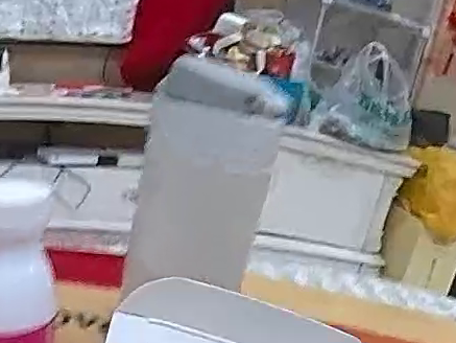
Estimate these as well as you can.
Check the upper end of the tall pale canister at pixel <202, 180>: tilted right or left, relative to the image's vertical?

right

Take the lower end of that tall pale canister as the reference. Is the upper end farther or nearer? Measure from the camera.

nearer

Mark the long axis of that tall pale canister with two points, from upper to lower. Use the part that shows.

<228, 62> and <177, 301>

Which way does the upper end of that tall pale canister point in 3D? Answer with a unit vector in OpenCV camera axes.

[0.21, -0.95, -0.22]

